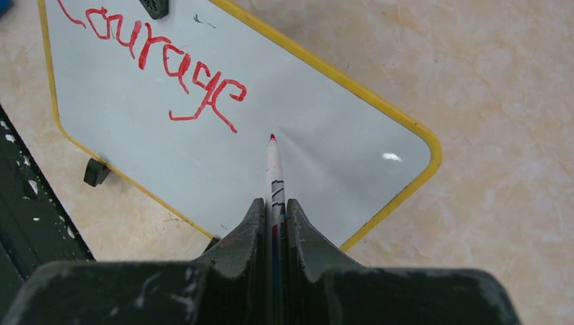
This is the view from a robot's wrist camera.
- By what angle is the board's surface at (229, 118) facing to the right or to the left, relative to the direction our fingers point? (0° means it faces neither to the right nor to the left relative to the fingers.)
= to the left by 23 degrees
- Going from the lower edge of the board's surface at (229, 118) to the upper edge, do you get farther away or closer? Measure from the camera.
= closer
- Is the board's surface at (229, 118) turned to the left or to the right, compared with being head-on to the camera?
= to the left
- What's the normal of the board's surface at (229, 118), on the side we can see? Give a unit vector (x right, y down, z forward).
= [-0.38, 0.51, -0.77]
